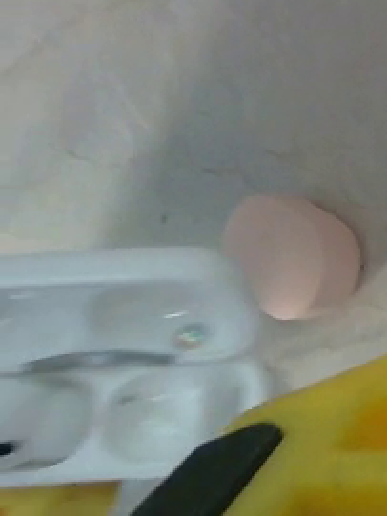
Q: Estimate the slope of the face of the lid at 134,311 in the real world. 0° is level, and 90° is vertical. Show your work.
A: Normal (right, down, forward): (-0.27, 0.46, -0.85)
Up: (-0.81, -0.01, -0.58)
Result: 45°
